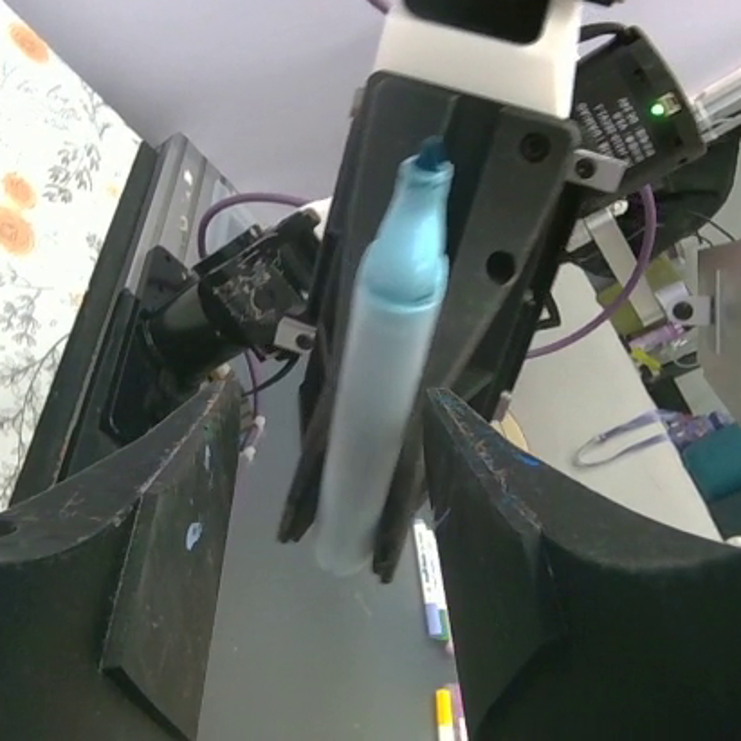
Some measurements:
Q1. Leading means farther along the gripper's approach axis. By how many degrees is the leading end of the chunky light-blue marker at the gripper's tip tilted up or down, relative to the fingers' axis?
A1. 73° up

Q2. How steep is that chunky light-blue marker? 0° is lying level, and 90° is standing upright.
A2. 44°

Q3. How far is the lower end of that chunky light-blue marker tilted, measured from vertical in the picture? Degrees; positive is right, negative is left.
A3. -13

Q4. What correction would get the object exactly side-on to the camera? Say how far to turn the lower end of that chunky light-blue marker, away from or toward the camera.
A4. turn it 39° toward the camera

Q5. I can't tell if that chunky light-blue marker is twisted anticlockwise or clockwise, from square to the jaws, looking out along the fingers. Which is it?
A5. clockwise

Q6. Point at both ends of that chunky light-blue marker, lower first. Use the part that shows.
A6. (334, 573) and (436, 139)

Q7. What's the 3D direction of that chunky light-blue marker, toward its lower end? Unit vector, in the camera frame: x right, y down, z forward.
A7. (-0.18, 0.78, 0.60)

